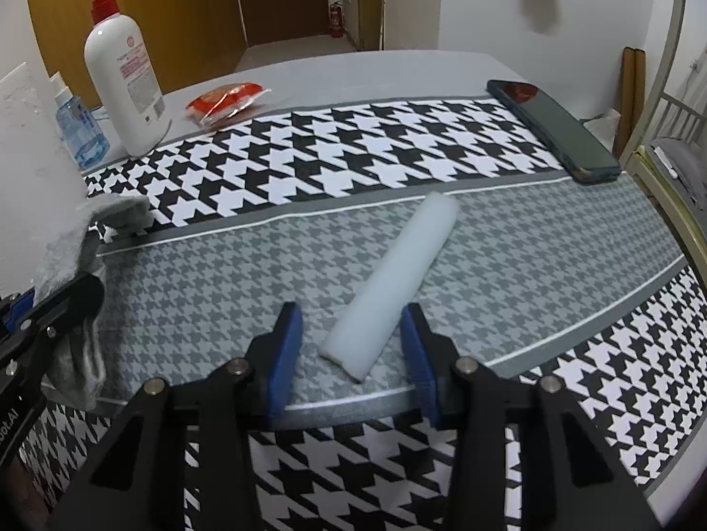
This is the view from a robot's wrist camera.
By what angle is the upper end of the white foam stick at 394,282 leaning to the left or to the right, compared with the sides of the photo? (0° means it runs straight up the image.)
33° right
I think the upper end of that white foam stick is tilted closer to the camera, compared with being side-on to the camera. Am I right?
Nope
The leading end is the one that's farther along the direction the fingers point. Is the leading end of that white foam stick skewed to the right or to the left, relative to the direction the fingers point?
Right
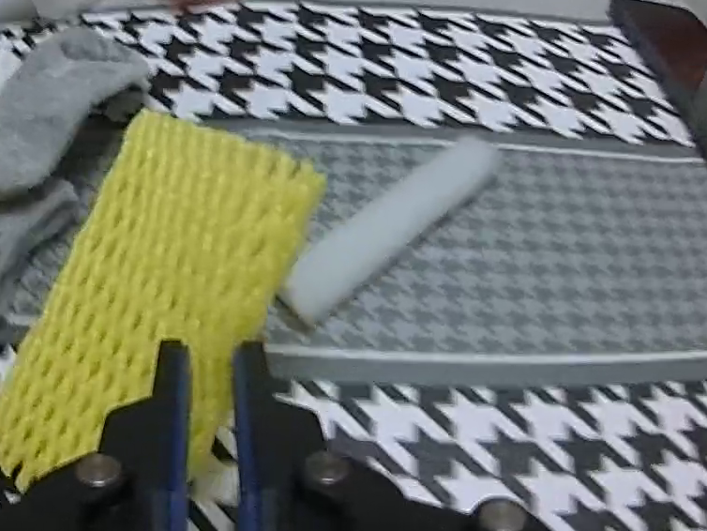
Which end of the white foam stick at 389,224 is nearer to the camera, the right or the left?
Left
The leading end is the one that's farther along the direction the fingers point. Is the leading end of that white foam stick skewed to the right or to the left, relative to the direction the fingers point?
Right
